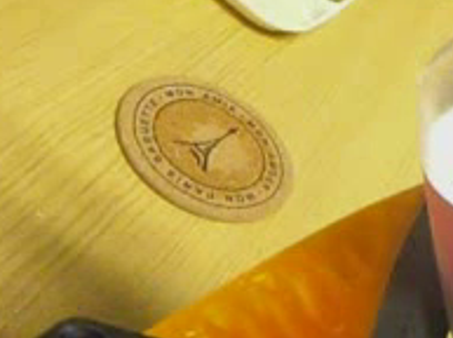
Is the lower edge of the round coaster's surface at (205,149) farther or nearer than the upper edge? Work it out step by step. Normal (right, down, forward): [0.38, -0.54, -0.75]
Result: Nearer.
